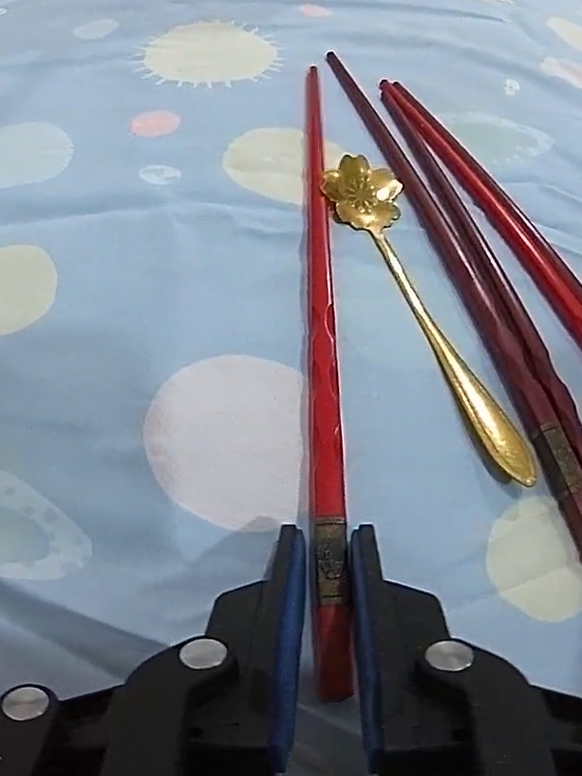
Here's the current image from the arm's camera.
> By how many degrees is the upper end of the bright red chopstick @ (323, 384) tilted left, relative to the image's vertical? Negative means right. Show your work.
Ends: upper (311, 66); lower (336, 701)
Result: 2
